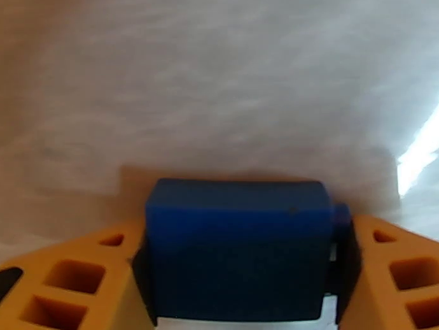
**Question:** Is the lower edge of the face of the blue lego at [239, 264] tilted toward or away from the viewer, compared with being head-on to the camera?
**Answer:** Away.

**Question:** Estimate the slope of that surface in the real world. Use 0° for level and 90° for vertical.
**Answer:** 3°.

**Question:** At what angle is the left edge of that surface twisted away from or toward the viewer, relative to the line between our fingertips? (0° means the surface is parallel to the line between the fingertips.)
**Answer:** Away by 4°.

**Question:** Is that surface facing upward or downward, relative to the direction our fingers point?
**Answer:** Up.

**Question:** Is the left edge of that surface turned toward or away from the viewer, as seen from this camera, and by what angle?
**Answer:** Away by 1°.

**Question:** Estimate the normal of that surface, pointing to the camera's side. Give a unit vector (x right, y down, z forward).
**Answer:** (-0.06, 0.30, -0.95)

